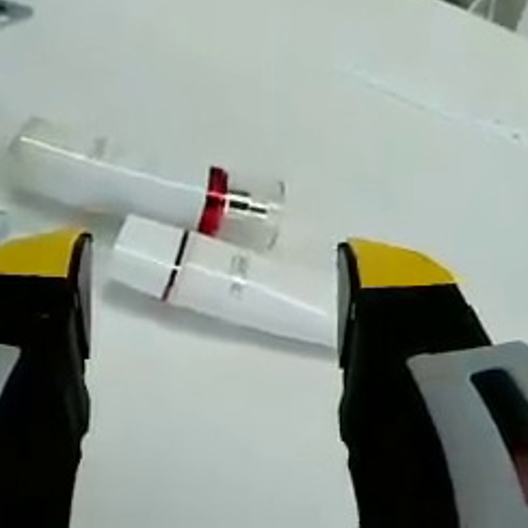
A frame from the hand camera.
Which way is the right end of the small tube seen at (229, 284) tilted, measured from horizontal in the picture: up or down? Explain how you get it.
Ends: right (346, 316); left (115, 242)
Result: down
